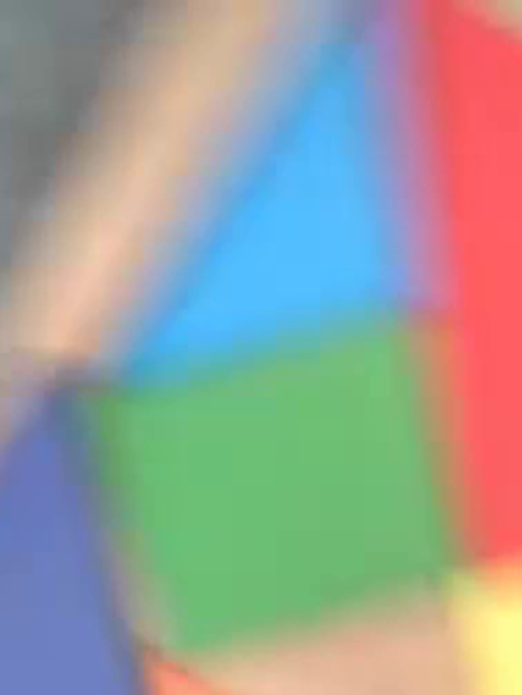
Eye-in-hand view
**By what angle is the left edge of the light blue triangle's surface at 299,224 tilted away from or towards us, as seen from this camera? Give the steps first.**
Normal (right, down, forward): (-0.06, 0.28, -0.96)
Result: 2° away.

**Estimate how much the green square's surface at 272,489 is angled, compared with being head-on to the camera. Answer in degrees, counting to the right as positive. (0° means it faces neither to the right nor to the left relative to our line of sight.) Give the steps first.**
Normal (right, down, forward): (-0.04, 0.28, -0.96)
Result: -2

